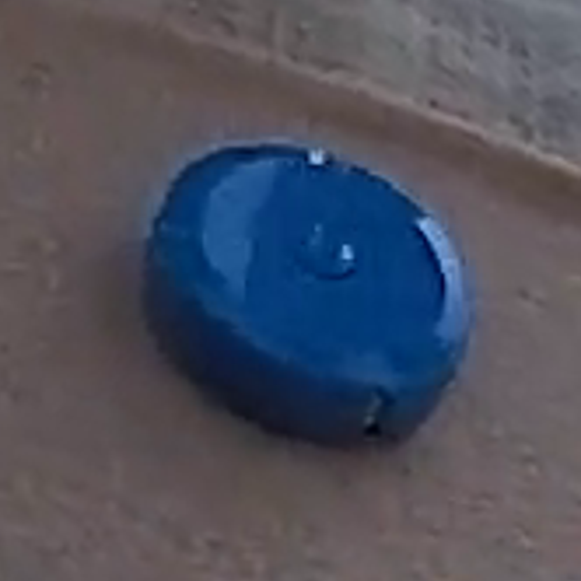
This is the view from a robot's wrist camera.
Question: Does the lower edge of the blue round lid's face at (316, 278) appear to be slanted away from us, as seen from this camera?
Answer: No.

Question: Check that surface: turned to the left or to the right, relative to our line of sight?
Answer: To the right.

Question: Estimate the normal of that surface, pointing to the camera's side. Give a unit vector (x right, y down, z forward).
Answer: x=0.30, y=-0.69, z=-0.66

